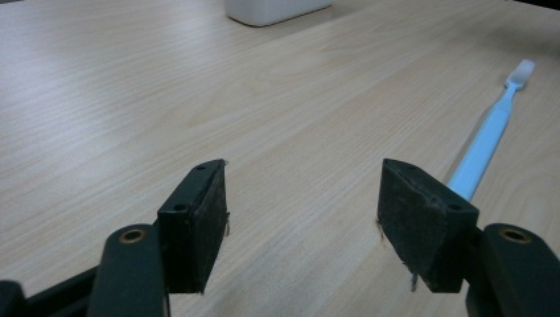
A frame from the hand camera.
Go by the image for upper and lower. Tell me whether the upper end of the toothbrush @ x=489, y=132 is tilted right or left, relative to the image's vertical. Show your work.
Ends: upper x=525, y=59; lower x=458, y=196
Result: right
